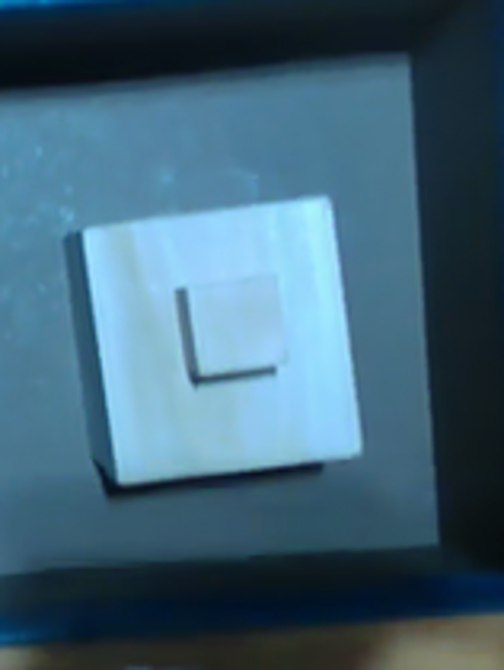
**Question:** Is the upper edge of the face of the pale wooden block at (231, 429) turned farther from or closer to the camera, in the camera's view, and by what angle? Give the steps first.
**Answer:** Normal (right, down, forward): [0.17, 0.02, -0.98]
Result: 5° closer.

